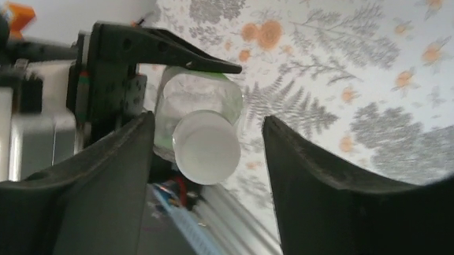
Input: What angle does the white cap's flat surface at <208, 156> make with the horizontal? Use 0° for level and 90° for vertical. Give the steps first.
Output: Normal (right, down, forward): [0.11, 0.31, -0.94]
Up: [-0.72, -0.01, -0.70]
Result: 55 degrees.
